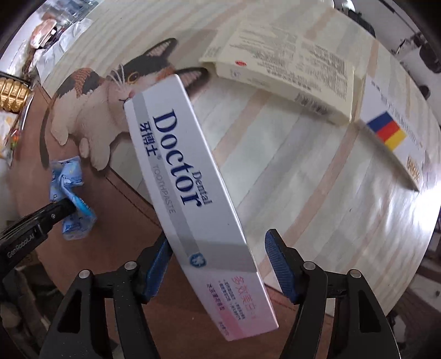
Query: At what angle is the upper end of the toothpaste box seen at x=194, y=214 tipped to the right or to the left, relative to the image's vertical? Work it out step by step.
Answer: Ends: upper x=149, y=82; lower x=254, y=340
Result: Left by 22°
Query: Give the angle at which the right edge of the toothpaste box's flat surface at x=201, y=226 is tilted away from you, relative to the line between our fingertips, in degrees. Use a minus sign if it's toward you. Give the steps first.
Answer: Normal (right, down, forward): [-0.03, -0.05, -1.00]
Line between the fingertips: [1.00, 0.00, 0.02]
Result: -3
